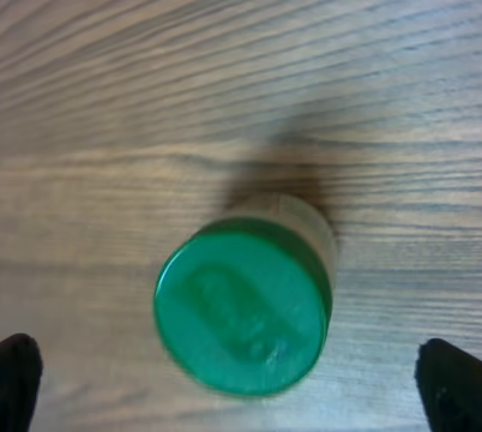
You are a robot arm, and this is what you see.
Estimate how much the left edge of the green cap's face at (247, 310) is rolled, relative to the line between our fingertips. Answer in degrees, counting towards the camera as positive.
-13

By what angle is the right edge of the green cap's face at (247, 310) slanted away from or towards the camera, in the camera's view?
Towards by 13°

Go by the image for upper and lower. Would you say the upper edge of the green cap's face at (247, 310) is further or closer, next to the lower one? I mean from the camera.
Closer

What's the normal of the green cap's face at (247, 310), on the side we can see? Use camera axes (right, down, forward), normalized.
[-0.22, 0.19, -0.96]

